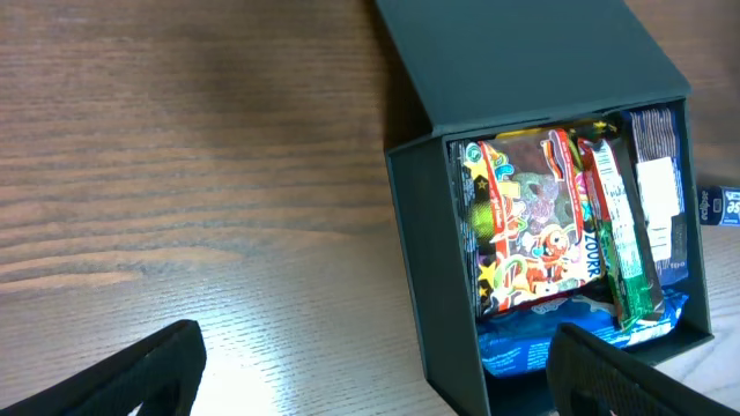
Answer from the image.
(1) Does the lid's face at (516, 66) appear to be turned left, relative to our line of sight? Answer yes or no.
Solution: No.
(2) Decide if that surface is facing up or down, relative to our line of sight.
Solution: Up.
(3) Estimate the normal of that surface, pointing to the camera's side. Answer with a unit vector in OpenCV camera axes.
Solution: [0.17, -0.42, -0.89]
